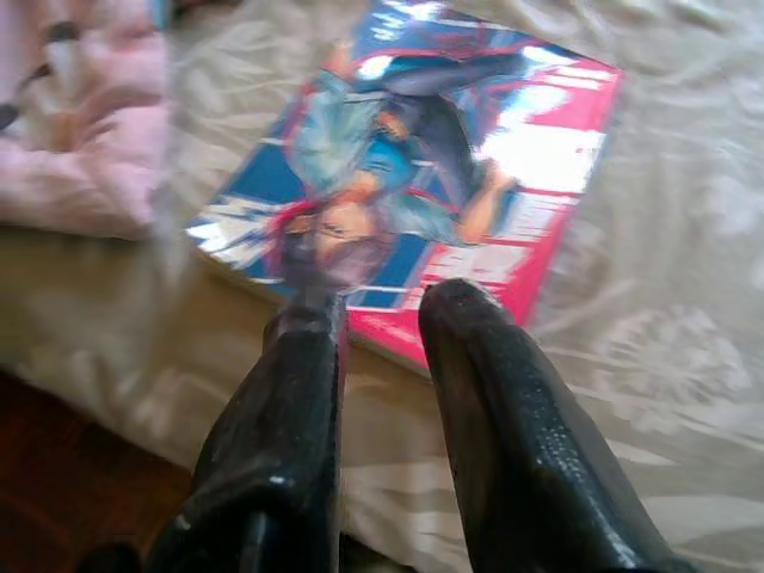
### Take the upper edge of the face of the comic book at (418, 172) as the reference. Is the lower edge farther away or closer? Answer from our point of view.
closer

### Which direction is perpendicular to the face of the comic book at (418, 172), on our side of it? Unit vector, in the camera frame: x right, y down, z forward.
(0.08, -0.38, -0.92)

